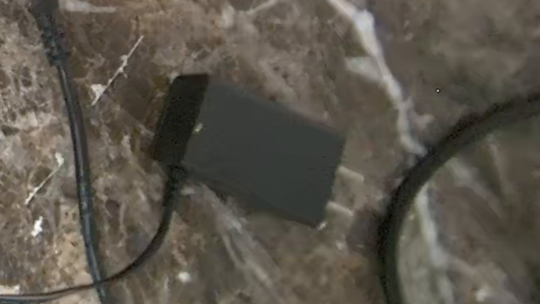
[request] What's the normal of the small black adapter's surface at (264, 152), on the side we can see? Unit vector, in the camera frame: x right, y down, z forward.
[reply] x=0.53, y=0.13, z=-0.84
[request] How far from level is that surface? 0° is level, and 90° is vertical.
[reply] 3 deg
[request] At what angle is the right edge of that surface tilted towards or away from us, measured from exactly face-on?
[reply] away from us by 32 deg
